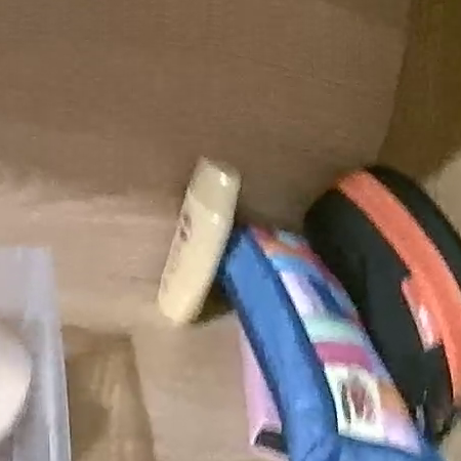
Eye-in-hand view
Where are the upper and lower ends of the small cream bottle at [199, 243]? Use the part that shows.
[222, 163] and [171, 321]
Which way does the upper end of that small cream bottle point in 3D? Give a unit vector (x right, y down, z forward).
[0.34, -0.86, -0.38]
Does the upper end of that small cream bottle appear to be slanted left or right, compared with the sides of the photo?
Right.
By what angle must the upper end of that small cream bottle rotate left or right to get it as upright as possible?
0°.
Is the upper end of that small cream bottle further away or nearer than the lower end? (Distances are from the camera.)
Nearer.
